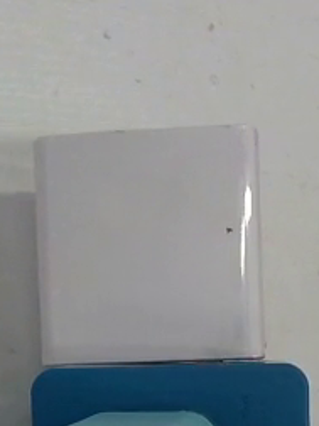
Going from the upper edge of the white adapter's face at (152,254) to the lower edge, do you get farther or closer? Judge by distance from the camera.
closer
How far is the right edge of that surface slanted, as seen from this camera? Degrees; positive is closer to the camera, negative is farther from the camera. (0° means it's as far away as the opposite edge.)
9
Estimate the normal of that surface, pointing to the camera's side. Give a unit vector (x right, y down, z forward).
x=-0.15, y=-0.22, z=-0.96
